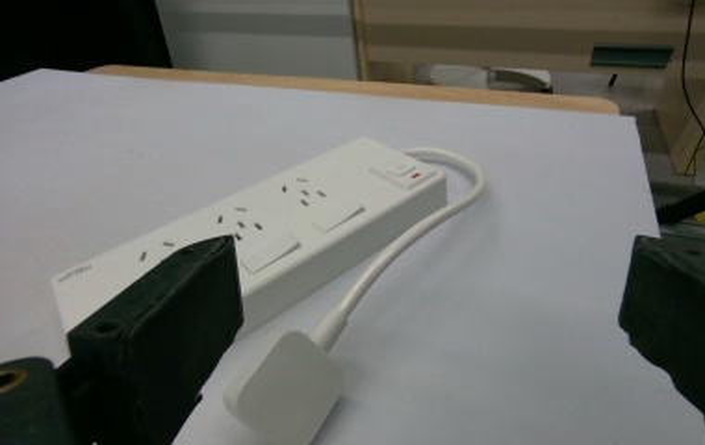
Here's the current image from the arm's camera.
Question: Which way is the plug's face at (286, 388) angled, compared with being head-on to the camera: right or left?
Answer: Right

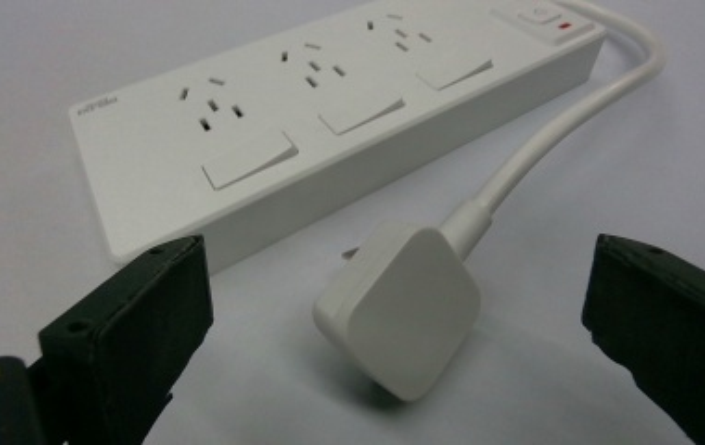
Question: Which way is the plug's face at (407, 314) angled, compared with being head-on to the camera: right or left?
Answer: Right

